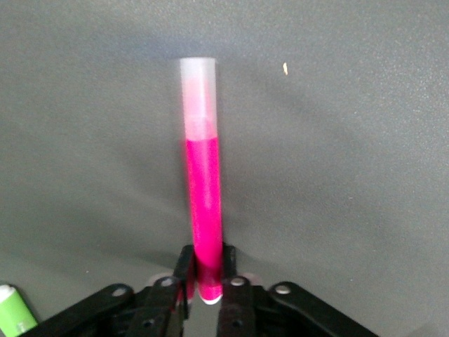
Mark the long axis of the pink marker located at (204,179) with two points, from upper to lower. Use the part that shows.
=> (197,57) and (211,304)
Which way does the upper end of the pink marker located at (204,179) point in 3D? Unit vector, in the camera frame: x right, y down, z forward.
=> [-0.03, -0.97, -0.24]
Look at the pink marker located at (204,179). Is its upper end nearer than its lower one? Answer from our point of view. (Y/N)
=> Y
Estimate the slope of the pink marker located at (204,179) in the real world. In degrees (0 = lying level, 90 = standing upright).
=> 5°
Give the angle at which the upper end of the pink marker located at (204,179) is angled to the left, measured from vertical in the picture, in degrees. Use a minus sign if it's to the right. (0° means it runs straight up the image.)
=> 3
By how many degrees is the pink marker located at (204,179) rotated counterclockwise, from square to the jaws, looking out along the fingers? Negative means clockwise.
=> 1
